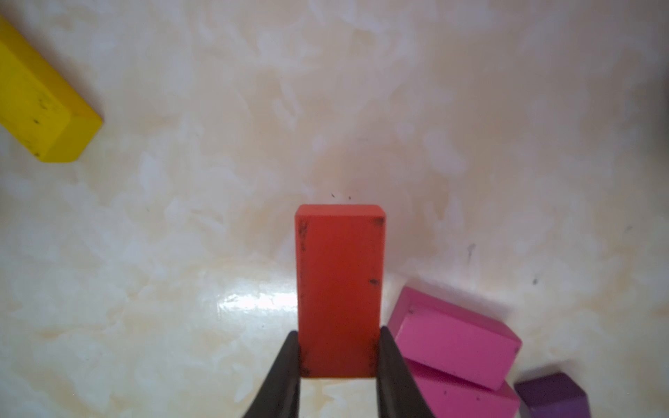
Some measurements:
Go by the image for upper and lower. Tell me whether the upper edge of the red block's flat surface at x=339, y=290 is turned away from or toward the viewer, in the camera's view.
toward the viewer
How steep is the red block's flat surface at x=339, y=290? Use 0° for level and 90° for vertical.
3°
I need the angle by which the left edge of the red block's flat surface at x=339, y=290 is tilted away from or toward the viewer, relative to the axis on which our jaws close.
0°
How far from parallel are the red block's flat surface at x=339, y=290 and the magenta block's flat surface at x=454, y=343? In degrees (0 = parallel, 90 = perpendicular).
4°
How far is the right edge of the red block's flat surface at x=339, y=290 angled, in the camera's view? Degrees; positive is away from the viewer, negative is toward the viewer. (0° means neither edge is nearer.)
2
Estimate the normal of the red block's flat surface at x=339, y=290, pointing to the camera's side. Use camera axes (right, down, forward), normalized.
(0.01, 0.19, -0.98)
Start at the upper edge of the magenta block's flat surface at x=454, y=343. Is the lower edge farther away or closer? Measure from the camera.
farther away
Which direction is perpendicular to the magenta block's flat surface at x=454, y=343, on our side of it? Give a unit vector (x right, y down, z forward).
(-0.06, 0.22, -0.97)
